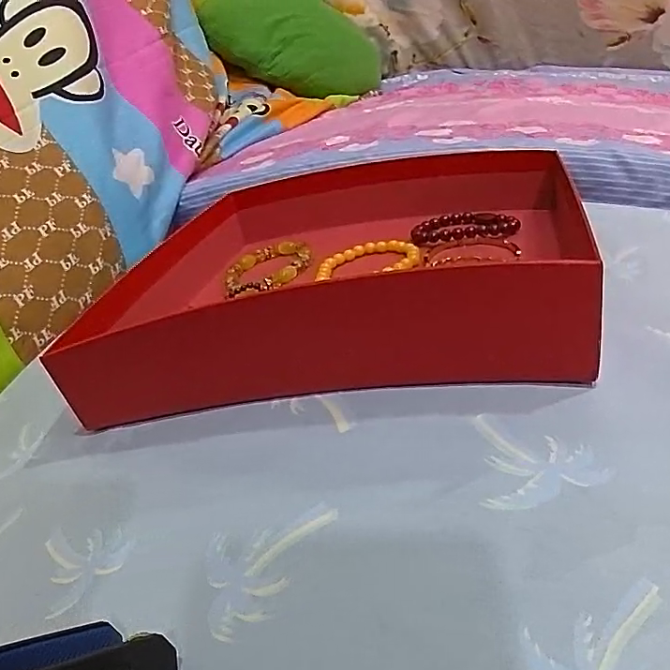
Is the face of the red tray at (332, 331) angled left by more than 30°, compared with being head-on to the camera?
No
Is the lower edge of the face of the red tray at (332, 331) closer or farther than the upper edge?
Farther
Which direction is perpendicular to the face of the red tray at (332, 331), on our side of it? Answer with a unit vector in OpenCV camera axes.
(-0.22, 0.52, -0.82)
